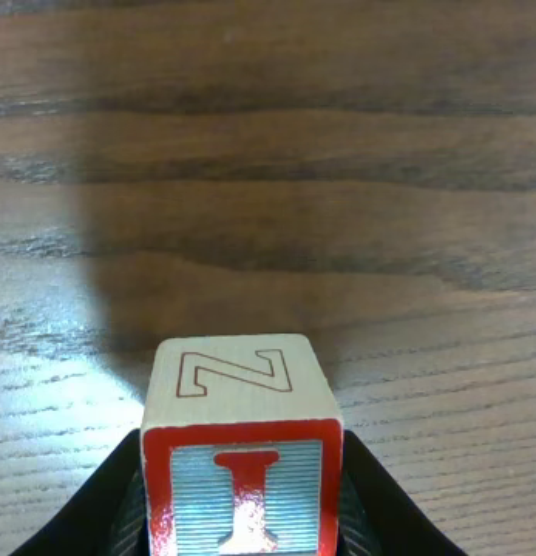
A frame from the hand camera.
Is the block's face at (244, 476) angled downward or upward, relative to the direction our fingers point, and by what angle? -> up by 9°
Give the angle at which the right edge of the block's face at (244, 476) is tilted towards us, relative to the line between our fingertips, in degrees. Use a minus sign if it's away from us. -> -5
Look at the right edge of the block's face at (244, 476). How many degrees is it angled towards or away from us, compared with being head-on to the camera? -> away by 6°
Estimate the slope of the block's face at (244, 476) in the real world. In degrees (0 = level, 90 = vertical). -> 5°
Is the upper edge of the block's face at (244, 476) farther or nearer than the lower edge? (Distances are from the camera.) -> nearer
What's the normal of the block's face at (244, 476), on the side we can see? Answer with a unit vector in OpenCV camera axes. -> [0.13, 0.29, -0.95]
